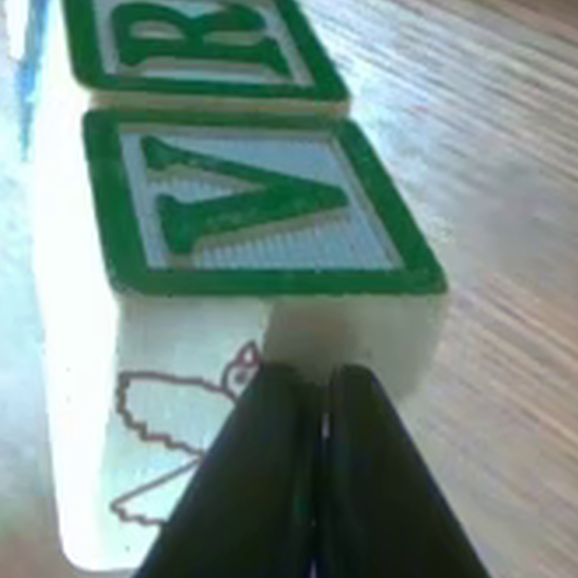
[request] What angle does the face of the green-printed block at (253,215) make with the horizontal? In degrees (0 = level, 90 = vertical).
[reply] 87°
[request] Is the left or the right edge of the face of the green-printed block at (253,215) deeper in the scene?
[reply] right
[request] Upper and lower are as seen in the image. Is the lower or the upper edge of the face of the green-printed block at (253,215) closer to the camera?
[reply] lower
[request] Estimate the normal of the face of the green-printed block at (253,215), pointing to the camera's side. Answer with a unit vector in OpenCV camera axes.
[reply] [0.18, -0.78, -0.60]
